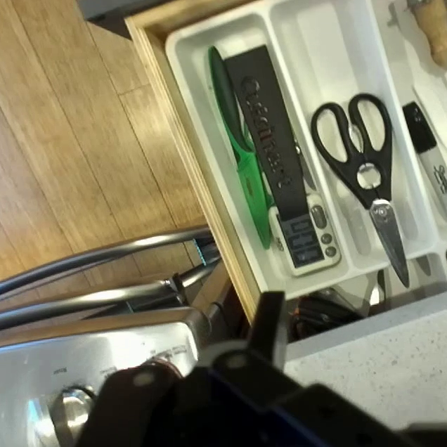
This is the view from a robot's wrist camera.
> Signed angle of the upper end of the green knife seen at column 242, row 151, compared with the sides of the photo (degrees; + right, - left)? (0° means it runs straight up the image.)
-17
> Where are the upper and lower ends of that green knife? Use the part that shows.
column 210, row 47 and column 272, row 247
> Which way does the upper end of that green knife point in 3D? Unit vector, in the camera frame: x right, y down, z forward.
(-0.30, -0.94, -0.14)
